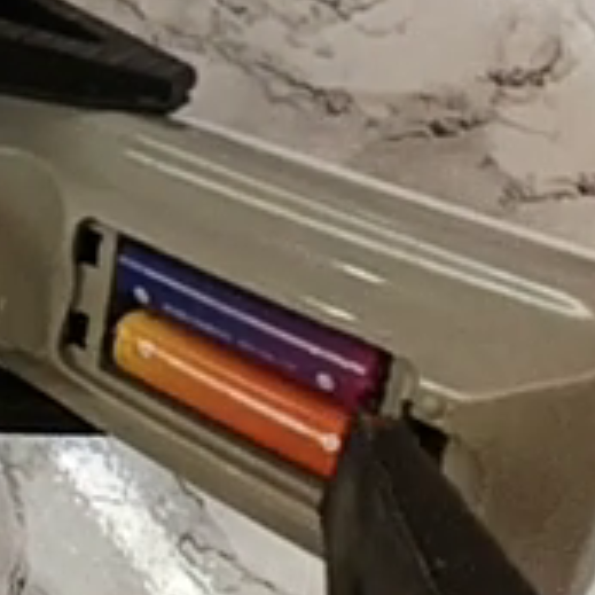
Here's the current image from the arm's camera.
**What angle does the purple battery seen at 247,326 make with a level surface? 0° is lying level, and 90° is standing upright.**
1°

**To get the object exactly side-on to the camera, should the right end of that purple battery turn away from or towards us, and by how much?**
turn it 32° away from us

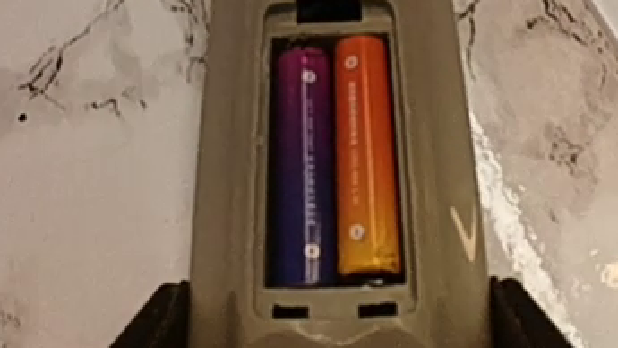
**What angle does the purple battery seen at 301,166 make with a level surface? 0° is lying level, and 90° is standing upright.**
1°

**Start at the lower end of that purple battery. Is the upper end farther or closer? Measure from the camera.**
farther

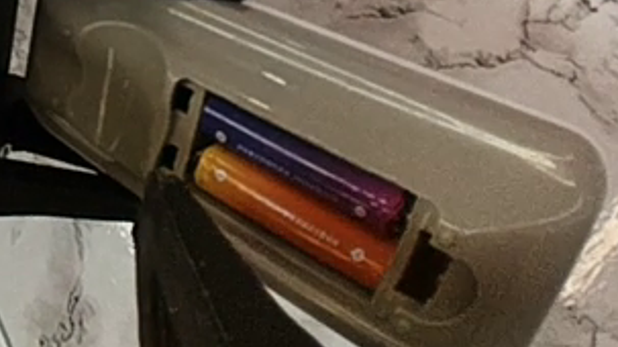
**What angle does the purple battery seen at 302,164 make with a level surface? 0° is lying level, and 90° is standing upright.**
1°

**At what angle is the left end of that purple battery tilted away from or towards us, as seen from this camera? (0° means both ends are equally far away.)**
23° away from us

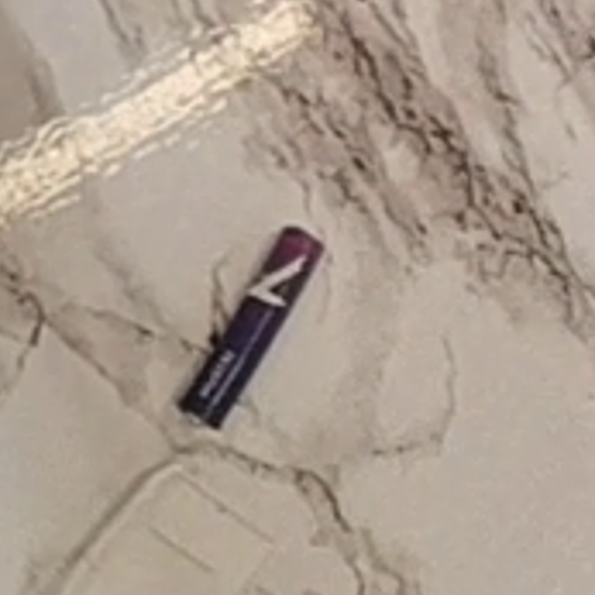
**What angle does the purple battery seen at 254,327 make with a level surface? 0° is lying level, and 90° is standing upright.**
2°

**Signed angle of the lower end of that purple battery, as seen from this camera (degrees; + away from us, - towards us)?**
-9

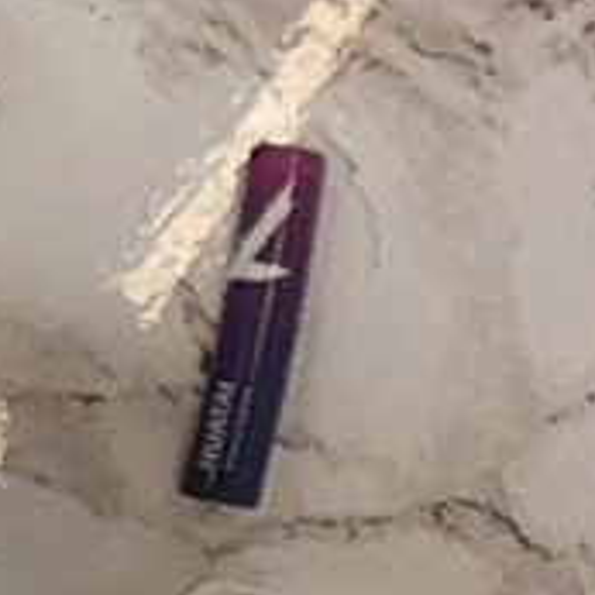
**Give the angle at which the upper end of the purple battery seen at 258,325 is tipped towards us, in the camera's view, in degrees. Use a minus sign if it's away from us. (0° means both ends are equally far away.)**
-2

